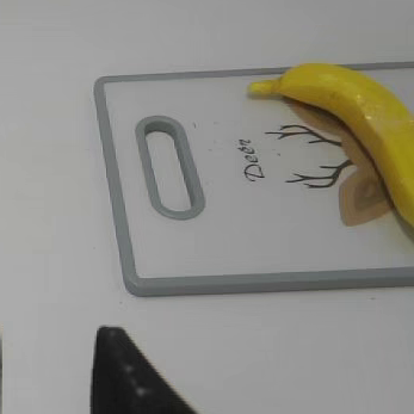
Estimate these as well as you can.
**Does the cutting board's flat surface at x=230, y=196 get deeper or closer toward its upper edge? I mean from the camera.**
deeper

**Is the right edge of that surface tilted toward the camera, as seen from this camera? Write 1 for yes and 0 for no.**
0

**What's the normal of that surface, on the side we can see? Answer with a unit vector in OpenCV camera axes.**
(0.18, -0.64, -0.74)

